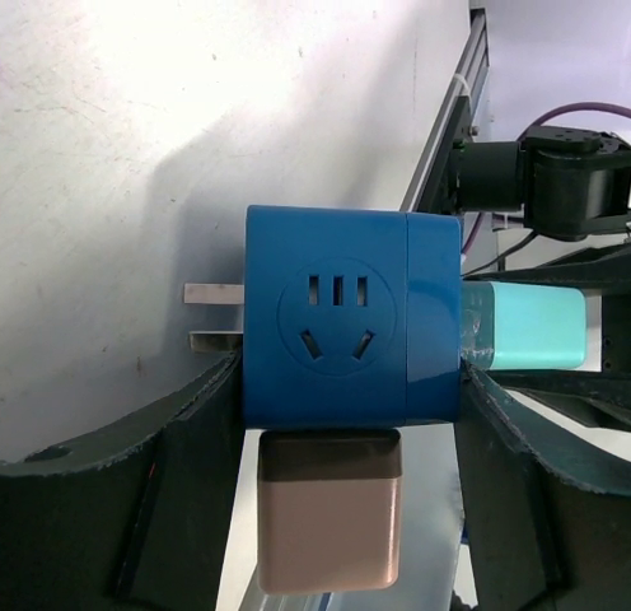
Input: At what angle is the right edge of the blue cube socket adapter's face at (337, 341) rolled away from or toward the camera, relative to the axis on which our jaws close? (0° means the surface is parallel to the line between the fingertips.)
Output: away by 10 degrees
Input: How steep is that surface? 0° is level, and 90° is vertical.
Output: 60 degrees
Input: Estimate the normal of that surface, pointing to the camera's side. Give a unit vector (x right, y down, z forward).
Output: x=0.05, y=-0.04, z=-1.00
